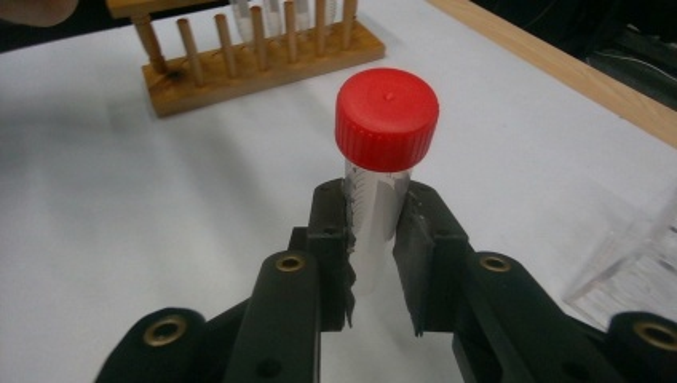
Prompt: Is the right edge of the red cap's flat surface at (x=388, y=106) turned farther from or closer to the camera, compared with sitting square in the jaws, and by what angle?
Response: 0 degrees

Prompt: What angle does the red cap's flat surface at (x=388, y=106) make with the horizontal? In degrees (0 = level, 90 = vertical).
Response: 10 degrees

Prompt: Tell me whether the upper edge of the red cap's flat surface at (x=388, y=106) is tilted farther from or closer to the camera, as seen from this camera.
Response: Farther

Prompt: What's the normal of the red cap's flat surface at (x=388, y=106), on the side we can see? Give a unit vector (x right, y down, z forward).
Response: x=0.02, y=-0.48, z=-0.87

